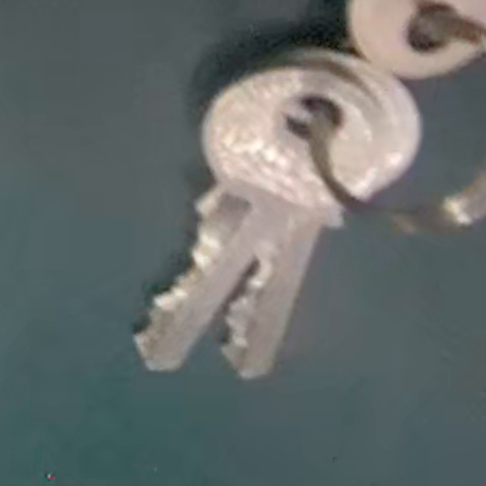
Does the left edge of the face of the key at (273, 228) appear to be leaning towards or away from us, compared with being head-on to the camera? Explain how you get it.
Normal (right, down, forward): x=0.27, y=0.71, z=-0.66
Result: towards us
